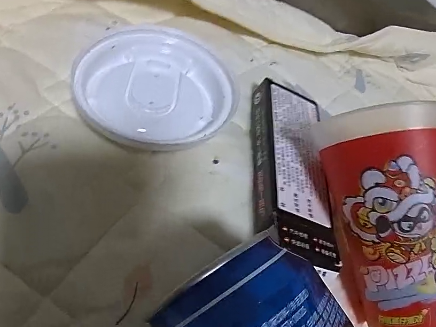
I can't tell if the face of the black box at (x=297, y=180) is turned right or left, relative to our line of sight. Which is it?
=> right
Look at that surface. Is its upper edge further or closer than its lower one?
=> further
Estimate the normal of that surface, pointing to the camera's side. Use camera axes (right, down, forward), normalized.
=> (0.40, -0.55, -0.73)
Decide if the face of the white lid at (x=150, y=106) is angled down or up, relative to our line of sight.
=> up
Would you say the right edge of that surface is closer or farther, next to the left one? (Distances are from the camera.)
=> farther
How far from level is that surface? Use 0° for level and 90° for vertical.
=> 3 degrees
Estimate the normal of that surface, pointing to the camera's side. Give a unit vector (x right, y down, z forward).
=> (0.35, -0.51, -0.79)
